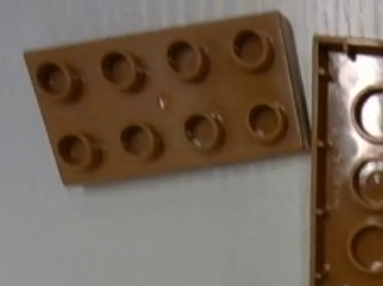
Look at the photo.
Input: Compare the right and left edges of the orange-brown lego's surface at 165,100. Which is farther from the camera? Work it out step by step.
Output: Normal (right, down, forward): [-0.35, -0.02, -0.94]
Result: the left edge
